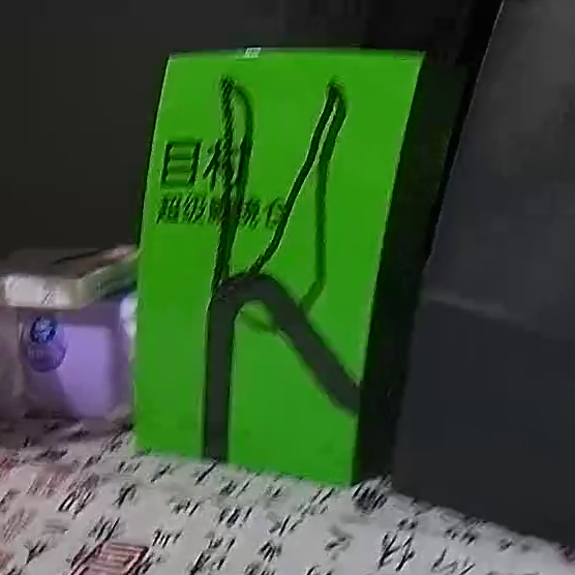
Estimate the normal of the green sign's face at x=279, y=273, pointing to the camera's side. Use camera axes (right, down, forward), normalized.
x=-0.43, y=0.17, z=-0.89
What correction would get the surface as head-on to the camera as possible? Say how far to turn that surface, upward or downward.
Turn it upward by 10°
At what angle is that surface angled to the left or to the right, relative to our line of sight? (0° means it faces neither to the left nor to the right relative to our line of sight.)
To the left by 26°
